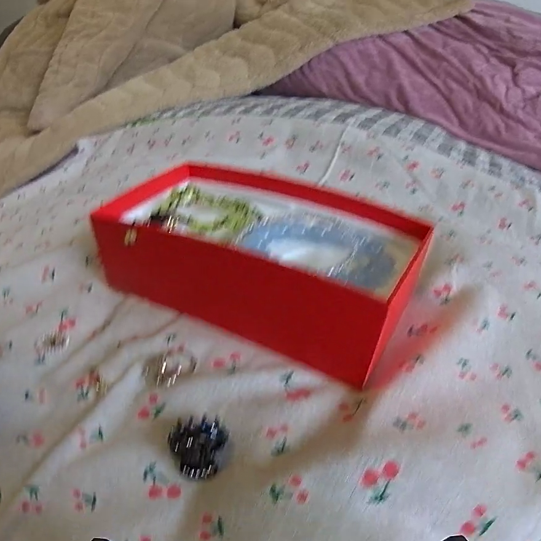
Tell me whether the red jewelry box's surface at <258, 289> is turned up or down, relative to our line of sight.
down
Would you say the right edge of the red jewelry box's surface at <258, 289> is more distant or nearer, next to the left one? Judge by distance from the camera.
nearer
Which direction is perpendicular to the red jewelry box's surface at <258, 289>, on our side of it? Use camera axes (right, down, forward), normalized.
[-0.50, 0.45, -0.74]
